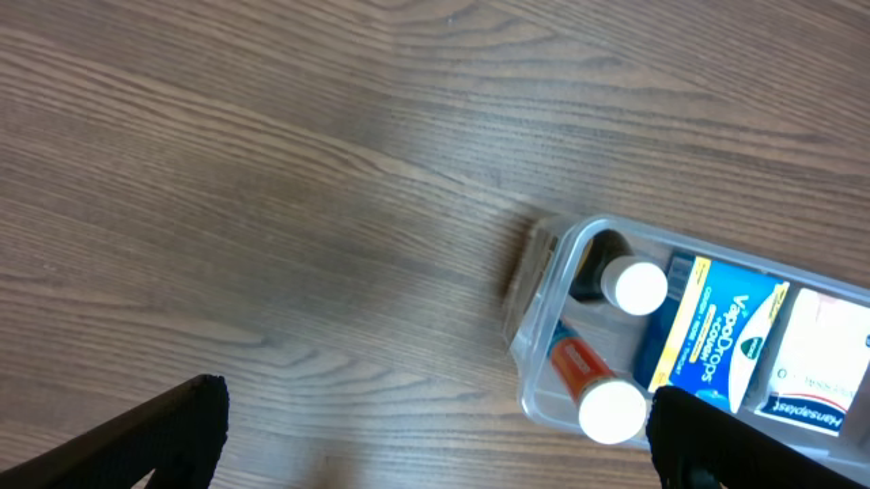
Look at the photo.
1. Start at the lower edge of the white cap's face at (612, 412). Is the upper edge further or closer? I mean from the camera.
closer
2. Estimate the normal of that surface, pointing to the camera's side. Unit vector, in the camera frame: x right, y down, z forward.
(-0.01, 0.15, -0.99)
